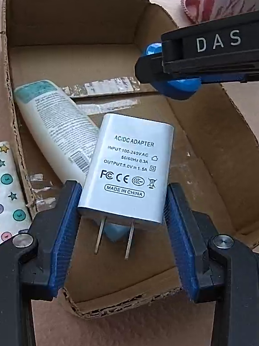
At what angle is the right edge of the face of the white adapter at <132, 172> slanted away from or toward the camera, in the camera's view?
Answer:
away from the camera by 6 deg
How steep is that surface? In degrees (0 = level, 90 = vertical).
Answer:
14 deg
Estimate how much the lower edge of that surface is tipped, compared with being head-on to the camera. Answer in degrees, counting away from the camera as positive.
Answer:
-24
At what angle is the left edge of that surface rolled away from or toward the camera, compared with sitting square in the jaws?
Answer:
toward the camera by 3 deg
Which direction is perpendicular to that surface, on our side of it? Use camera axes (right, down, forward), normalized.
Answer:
(0.08, -0.40, -0.91)
